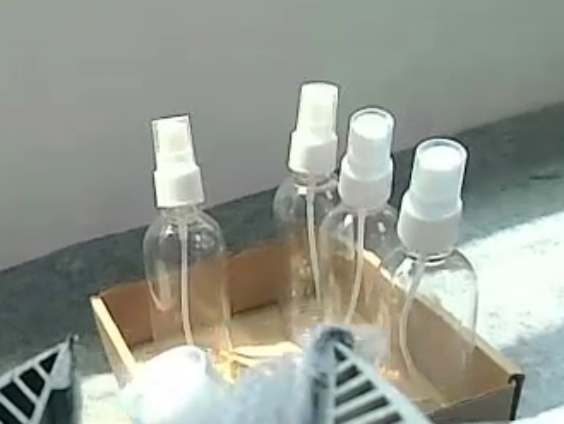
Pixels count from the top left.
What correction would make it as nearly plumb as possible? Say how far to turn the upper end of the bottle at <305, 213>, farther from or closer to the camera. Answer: turn it closer to the camera by 11°
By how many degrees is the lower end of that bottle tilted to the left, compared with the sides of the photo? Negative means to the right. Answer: 6
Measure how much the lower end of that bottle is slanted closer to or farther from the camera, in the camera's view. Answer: farther from the camera by 18°
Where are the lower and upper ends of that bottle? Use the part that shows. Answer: <292, 342> and <318, 82>
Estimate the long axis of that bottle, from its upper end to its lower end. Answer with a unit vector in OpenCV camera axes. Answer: (-0.08, 0.95, 0.30)
